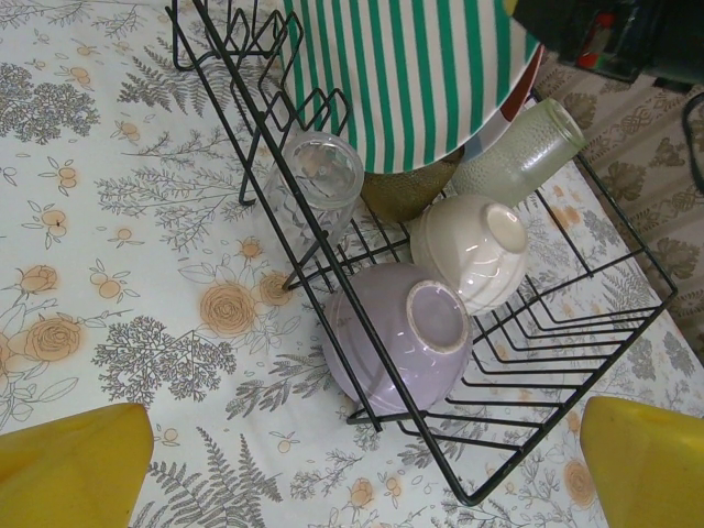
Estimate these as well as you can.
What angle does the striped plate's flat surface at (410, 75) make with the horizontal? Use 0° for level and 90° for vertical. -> 86°.
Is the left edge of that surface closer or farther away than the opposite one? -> Farther away.
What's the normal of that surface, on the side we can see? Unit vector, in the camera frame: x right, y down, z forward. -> (-0.71, 0.27, -0.65)
